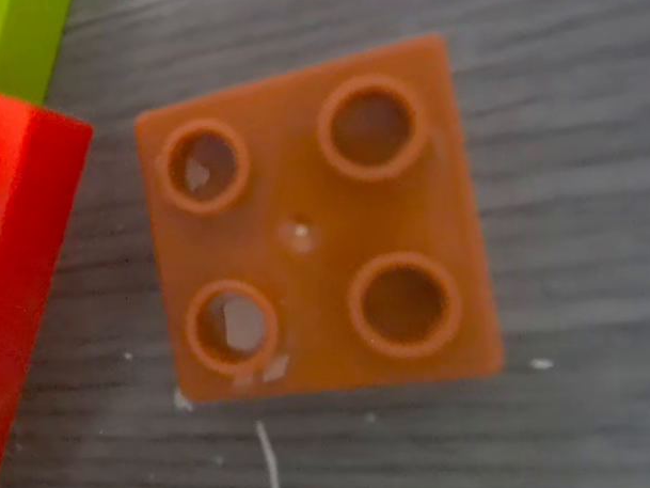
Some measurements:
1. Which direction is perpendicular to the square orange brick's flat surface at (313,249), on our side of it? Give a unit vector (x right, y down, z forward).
(-0.06, 0.05, -1.00)
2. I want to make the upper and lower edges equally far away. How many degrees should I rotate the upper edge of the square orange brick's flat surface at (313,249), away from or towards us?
turn it 3 deg away from us
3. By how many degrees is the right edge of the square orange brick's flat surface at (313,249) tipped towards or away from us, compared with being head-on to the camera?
4 deg towards us
